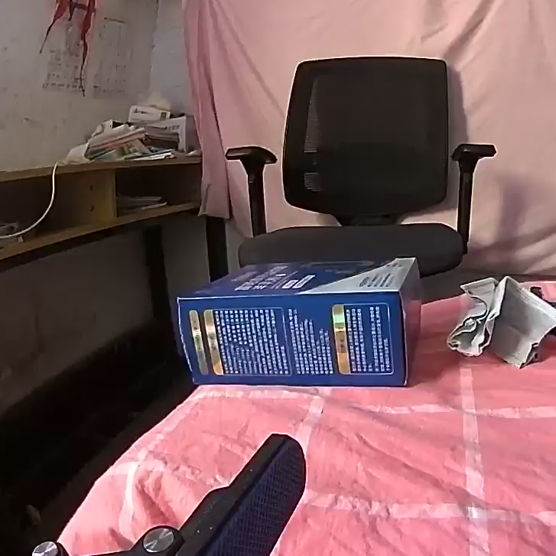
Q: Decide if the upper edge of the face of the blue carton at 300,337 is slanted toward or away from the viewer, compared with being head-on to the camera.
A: Toward.
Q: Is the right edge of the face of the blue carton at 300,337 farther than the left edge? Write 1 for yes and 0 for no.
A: 0
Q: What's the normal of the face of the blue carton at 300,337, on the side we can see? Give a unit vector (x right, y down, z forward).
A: x=-0.35, y=0.22, z=-0.91
